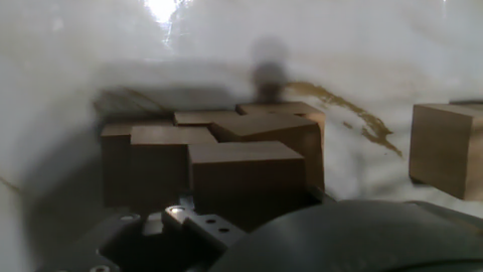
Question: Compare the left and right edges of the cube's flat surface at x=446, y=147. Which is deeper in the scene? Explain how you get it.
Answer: Normal (right, down, forward): x=-0.97, y=0.02, z=-0.25
Result: Left

